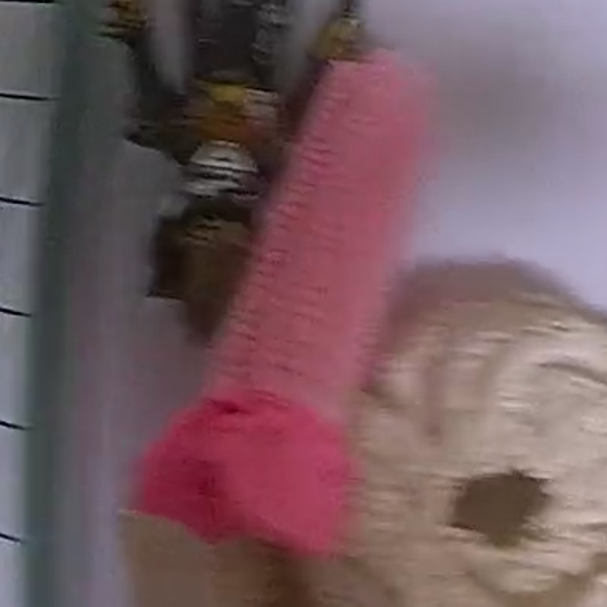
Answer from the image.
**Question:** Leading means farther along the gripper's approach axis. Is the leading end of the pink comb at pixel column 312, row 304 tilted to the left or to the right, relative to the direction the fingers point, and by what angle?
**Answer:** right by 16°

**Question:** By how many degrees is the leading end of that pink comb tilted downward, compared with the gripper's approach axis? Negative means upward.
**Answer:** -25

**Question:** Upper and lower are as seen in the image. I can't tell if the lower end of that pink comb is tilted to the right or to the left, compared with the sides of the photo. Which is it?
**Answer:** left

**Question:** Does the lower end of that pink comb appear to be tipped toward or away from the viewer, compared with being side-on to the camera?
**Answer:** toward

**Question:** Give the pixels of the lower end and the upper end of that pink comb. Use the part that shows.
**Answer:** column 230, row 547 and column 390, row 56

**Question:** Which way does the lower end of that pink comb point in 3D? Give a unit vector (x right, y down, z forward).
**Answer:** (-0.28, 0.87, -0.39)

